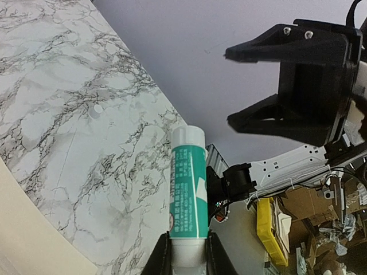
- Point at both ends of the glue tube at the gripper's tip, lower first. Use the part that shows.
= column 188, row 273 and column 187, row 126
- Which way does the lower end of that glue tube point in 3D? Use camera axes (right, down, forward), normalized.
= x=0.00, y=0.86, z=-0.51
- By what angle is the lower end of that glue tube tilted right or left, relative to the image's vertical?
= Right by 1 degree.
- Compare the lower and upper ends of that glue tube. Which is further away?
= Upper.
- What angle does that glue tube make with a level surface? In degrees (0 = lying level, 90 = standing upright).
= 6 degrees.
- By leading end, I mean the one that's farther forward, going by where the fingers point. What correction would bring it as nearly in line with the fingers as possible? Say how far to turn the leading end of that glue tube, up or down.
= Turn it down by 36 degrees.
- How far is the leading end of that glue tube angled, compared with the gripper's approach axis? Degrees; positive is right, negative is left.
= 0
